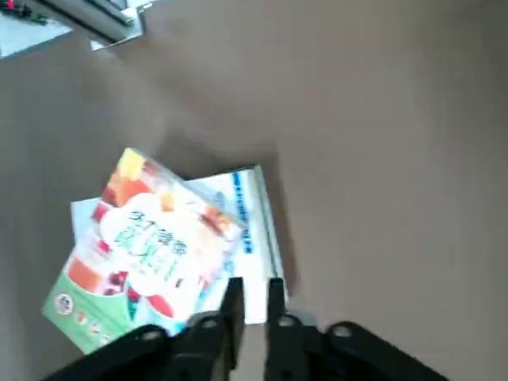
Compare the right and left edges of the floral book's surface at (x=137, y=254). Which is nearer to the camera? Right
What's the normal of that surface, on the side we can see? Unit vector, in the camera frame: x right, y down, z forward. x=-0.30, y=0.01, z=-0.95
